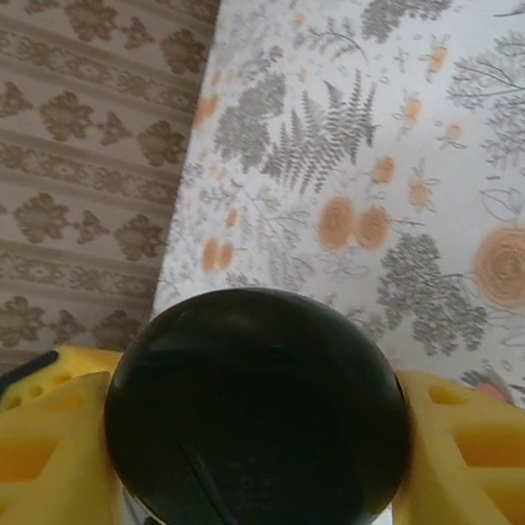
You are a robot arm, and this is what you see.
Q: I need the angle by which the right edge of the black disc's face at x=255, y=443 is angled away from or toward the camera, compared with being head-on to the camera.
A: 8° toward
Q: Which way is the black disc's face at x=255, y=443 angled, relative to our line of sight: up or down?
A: Down
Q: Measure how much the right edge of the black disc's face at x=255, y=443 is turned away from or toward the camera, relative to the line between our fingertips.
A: 7° toward
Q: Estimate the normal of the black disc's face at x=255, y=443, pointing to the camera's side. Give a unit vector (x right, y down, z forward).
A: (-0.09, 0.28, -0.96)
